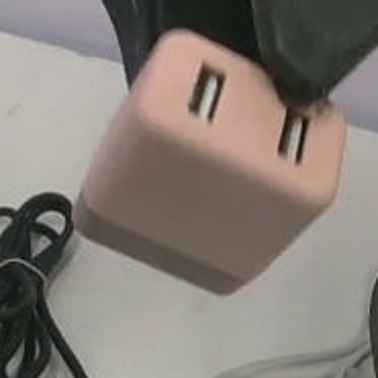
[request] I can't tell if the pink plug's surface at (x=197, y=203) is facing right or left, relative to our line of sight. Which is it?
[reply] left
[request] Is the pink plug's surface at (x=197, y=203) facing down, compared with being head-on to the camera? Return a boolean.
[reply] true
